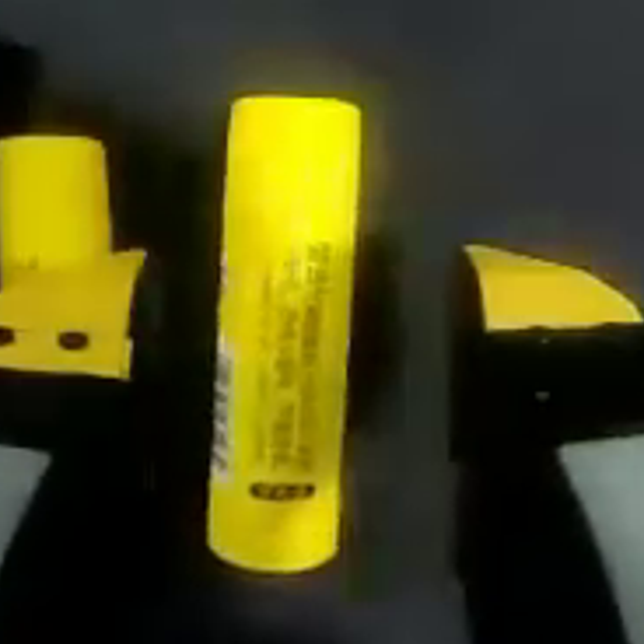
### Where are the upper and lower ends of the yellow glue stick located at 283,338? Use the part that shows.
298,98 and 267,572

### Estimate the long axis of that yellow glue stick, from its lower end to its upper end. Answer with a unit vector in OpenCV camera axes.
[0.06, -0.98, -0.17]

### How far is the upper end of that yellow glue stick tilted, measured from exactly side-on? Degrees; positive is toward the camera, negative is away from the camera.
12

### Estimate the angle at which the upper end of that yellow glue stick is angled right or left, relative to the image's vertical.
4 deg right

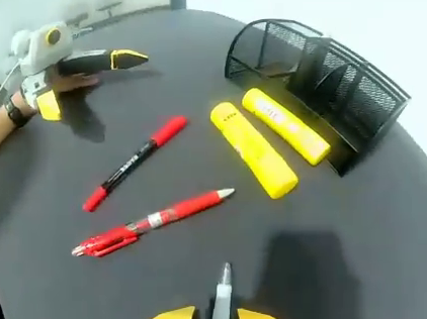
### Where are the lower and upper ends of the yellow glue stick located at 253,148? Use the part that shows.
287,192 and 216,105

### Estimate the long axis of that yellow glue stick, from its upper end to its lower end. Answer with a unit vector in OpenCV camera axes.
[0.47, 0.71, -0.53]

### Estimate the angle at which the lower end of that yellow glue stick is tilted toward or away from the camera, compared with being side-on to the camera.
31 deg toward the camera

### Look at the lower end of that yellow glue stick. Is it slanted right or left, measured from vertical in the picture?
right

